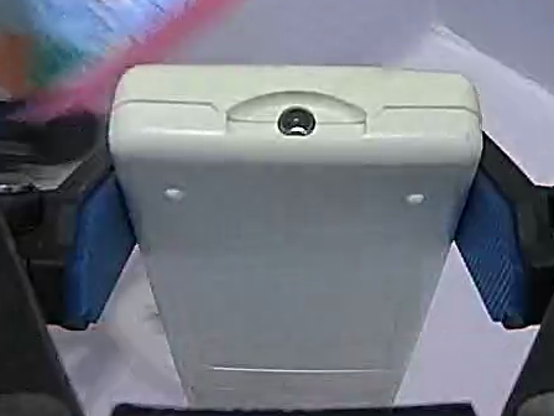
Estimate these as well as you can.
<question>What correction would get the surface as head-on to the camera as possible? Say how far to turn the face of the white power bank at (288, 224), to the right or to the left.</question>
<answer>Turn it right by 2 degrees.</answer>
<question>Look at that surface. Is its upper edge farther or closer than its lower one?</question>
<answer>Closer.</answer>
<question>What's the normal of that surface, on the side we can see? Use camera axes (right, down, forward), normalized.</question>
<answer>x=-0.03, y=0.81, z=-0.59</answer>
